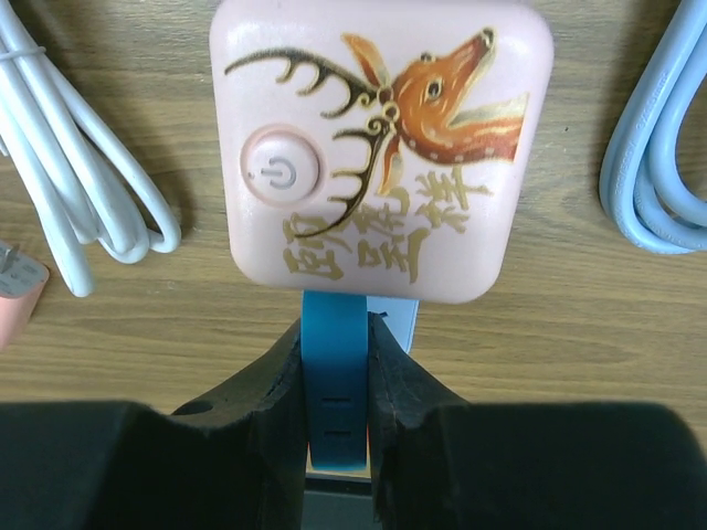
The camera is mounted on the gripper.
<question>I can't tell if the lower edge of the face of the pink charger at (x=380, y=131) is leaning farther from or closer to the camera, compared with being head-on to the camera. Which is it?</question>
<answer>farther from the camera</answer>
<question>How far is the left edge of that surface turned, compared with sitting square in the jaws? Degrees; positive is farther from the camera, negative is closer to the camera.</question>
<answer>5</answer>
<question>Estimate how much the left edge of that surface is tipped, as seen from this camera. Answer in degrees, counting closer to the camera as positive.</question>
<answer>-2</answer>
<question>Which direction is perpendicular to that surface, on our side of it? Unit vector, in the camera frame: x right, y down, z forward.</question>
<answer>(-0.09, 0.46, -0.88)</answer>
